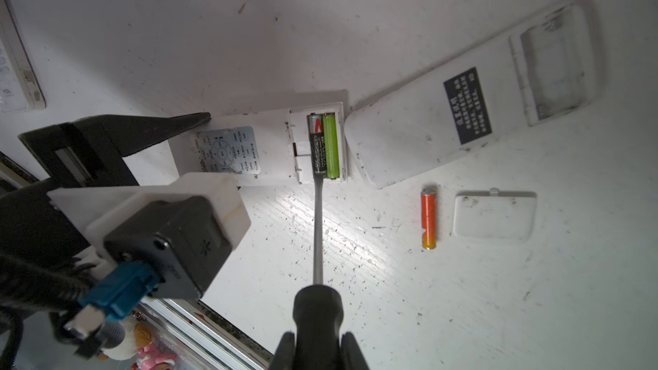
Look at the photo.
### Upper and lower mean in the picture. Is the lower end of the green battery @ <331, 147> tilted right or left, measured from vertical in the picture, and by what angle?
4° right.

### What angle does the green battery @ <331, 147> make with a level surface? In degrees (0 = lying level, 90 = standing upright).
2°.

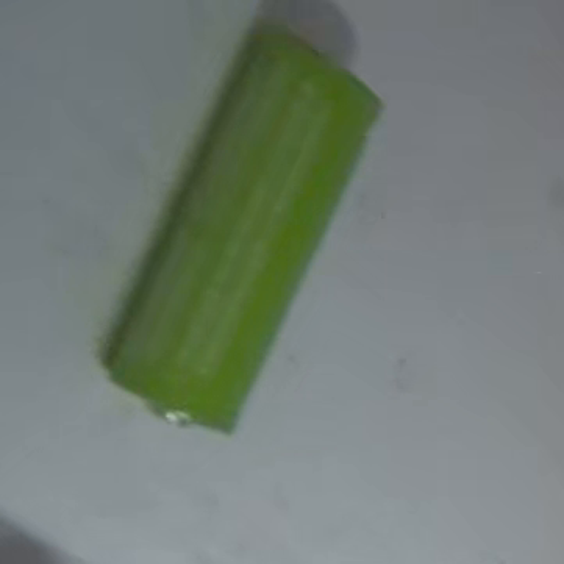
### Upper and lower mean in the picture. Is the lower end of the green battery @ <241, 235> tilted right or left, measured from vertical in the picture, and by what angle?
24° left.

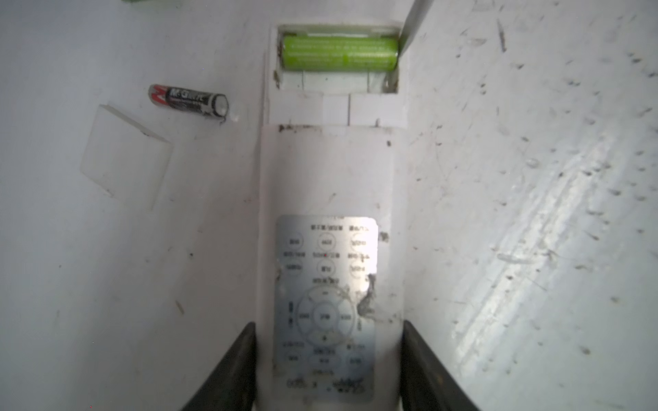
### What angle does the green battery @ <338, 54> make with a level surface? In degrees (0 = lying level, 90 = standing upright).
10°.

